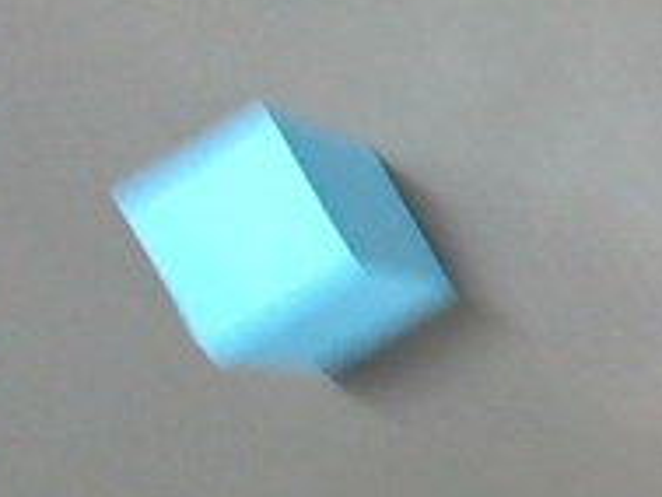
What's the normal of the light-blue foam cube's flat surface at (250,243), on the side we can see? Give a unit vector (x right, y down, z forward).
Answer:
[-0.51, -0.12, -0.85]
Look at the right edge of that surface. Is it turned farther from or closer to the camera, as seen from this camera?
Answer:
closer
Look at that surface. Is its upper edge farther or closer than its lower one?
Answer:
farther
